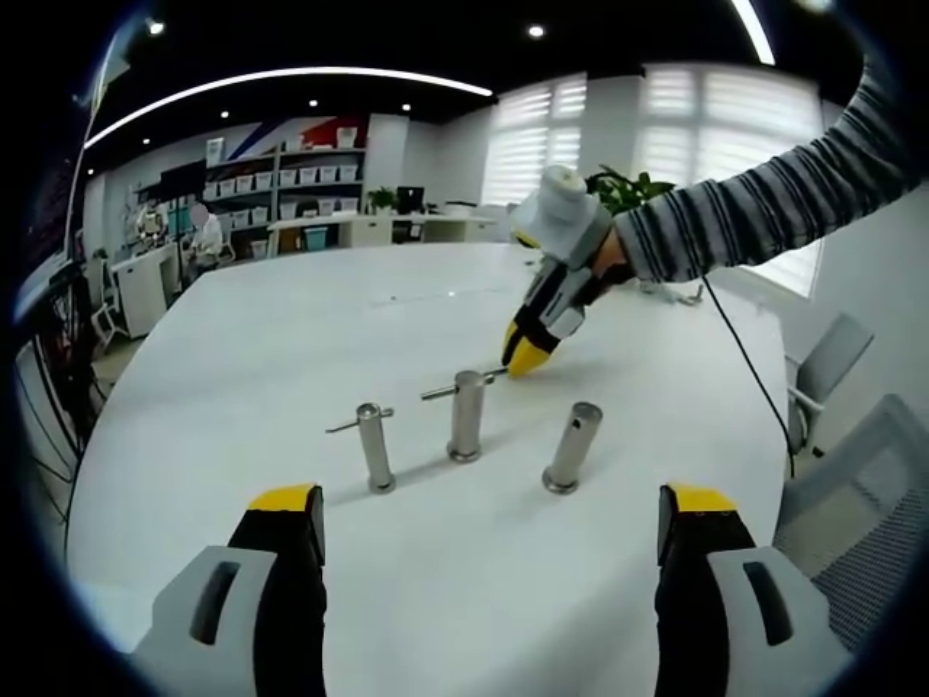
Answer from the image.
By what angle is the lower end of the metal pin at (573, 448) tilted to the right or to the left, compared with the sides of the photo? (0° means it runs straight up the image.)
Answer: to the left by 22 deg
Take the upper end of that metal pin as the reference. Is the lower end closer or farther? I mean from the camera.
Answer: farther
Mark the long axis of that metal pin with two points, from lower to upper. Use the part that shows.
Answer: (554, 492) and (590, 403)
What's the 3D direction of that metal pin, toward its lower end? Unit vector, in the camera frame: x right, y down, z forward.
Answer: (-0.08, 0.88, 0.47)
